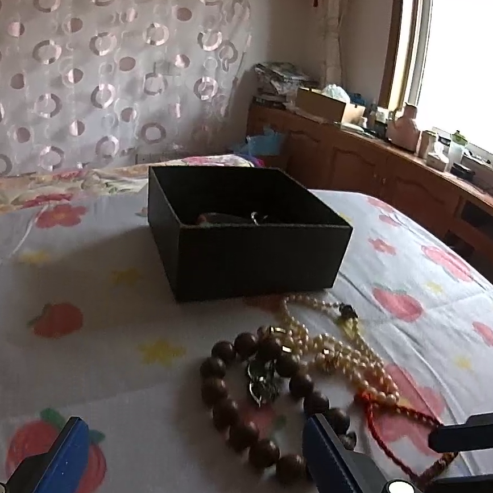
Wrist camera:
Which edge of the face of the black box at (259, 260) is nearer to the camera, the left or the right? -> Left
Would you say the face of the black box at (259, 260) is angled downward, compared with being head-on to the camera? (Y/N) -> Y
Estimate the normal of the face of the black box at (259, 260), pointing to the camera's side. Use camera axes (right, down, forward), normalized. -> x=0.36, y=0.50, z=-0.78
